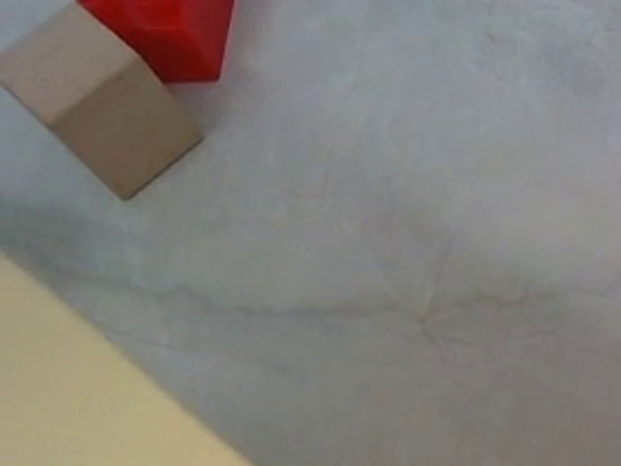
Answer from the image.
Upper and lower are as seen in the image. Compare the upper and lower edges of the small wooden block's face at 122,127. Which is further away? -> The lower edge
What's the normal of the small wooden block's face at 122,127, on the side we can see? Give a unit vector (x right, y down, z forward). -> [0.54, 0.47, -0.70]
